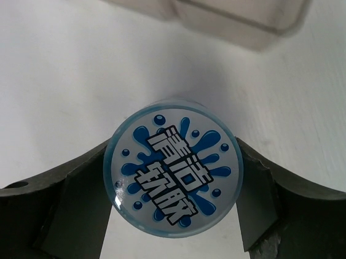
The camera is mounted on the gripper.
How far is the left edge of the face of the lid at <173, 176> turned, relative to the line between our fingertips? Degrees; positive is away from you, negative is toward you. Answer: -4
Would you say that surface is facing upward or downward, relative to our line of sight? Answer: Down
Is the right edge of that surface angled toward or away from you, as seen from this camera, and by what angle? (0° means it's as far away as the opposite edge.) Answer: 1° away
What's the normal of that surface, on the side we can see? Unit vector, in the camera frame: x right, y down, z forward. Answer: x=0.02, y=0.09, z=-1.00
